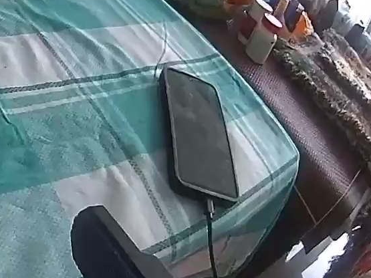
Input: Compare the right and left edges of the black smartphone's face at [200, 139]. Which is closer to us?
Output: the left edge
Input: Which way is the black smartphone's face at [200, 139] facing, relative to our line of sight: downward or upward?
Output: upward
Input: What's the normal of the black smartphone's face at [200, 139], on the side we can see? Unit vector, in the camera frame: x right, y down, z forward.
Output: (0.51, -0.64, -0.58)
